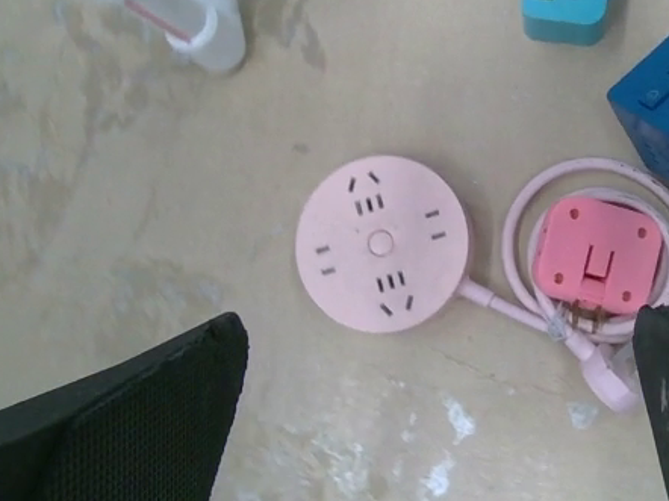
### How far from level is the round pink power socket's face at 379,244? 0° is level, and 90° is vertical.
1 degree.

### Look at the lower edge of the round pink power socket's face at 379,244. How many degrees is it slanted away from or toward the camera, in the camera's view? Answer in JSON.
{"direction": "toward", "degrees": 5}

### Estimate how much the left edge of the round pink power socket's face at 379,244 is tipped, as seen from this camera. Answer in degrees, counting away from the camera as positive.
16

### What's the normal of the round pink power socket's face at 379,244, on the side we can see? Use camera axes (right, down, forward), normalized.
[-0.34, -0.08, -0.94]

